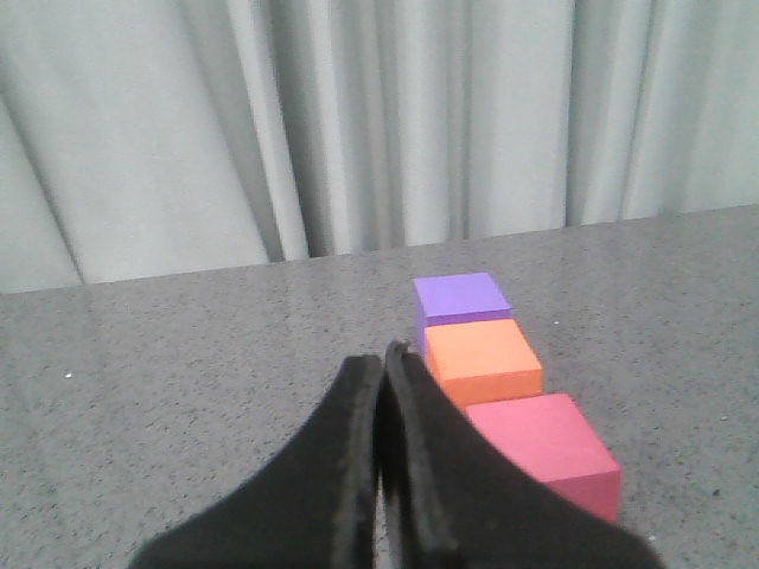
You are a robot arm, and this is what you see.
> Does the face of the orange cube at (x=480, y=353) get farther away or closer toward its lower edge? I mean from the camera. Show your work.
Normal (right, down, forward): (-0.08, -0.89, -0.46)
Result: closer
